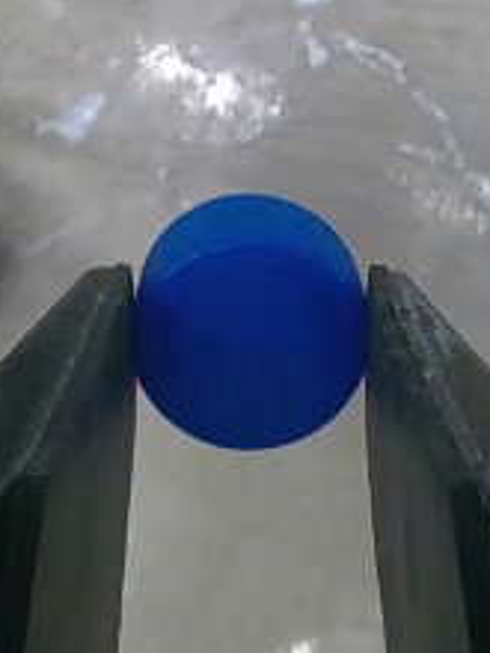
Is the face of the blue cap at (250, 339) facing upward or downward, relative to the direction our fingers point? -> upward
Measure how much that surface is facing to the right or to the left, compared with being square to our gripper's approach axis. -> to the right by 2 degrees
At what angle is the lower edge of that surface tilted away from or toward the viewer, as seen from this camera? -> away from the viewer by 27 degrees
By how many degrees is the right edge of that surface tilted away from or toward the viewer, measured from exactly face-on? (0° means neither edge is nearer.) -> away from the viewer by 1 degree
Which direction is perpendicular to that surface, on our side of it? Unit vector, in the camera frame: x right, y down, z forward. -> [0.01, 0.45, -0.90]
